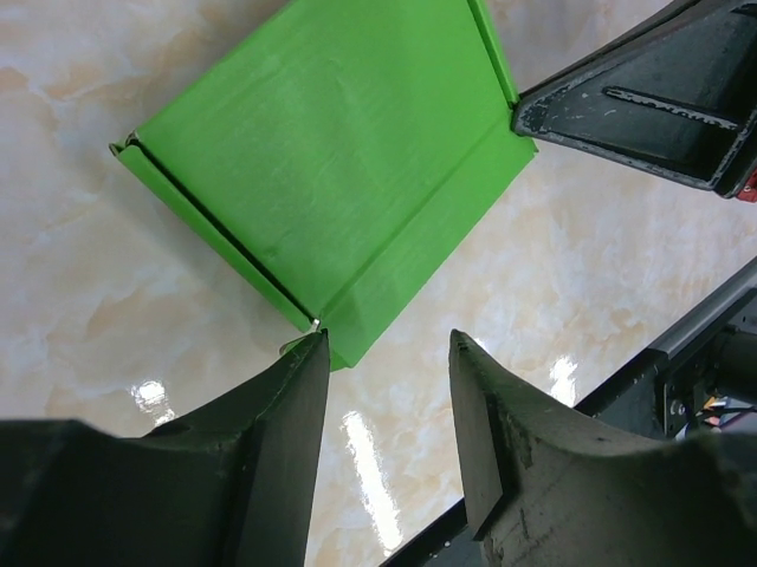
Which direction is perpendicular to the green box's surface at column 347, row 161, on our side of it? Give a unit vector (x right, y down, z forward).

[0.56, 0.25, -0.79]

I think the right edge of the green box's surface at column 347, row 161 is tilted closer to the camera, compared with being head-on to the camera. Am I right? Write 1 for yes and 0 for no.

0

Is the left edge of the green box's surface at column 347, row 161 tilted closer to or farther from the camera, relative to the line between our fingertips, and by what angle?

Closer to the camera by 36°

